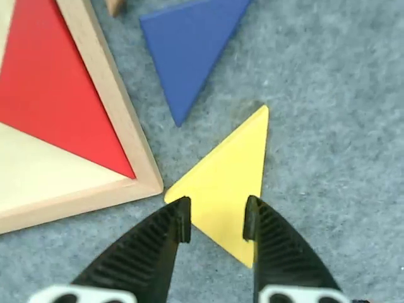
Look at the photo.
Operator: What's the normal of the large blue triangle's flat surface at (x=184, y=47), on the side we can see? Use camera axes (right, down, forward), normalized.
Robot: [-0.04, 0.42, -0.91]
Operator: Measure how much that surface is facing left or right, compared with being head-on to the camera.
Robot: 5° left.
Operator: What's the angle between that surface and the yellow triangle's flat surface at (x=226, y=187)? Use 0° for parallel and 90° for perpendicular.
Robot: 2°.
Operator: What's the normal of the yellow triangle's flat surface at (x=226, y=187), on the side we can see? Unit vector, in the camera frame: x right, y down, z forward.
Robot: [-0.01, 0.44, -0.90]
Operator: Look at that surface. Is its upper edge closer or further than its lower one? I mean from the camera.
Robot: Closer.
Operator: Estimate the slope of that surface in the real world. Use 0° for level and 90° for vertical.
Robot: 2°.
